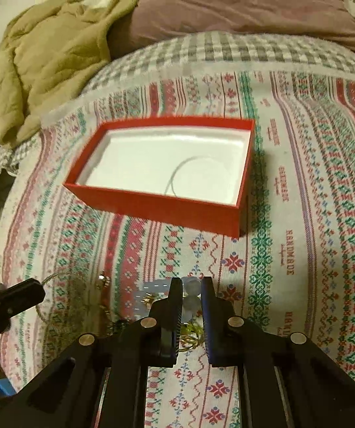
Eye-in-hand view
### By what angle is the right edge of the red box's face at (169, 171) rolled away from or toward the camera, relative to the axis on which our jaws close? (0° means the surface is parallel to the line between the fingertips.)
14 degrees toward the camera

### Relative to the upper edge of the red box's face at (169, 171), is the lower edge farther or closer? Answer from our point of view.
Closer

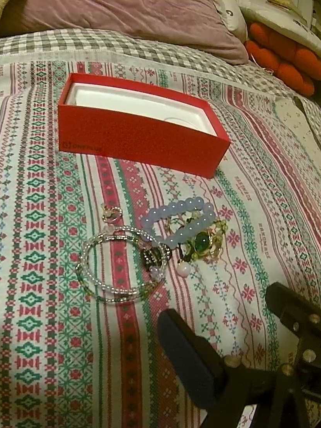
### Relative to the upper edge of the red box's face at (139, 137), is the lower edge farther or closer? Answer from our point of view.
Farther

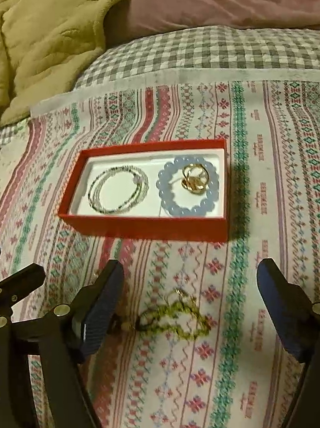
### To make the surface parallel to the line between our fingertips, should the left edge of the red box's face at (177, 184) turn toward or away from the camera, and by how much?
Turn it 12 degrees toward the camera

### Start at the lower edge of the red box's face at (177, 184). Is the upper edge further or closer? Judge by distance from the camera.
Further

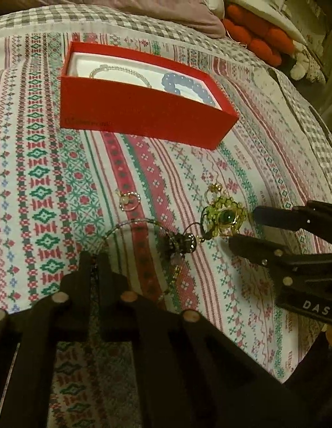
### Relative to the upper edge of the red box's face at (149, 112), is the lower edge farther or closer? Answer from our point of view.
Farther

